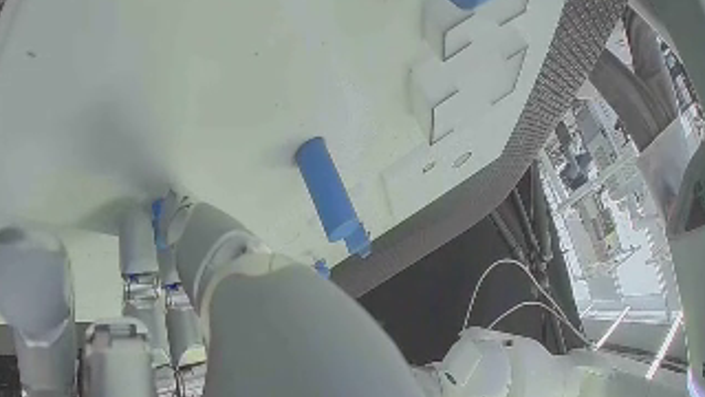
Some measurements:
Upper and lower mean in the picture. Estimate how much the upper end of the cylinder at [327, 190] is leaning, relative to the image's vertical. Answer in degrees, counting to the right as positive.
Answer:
-24
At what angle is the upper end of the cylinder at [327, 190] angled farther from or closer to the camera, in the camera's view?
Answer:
Farther from the camera by 26°.
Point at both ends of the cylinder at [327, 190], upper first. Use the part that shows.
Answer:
[305, 143] and [348, 237]
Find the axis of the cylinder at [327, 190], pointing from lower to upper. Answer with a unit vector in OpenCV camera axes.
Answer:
(-0.46, -0.80, 0.38)
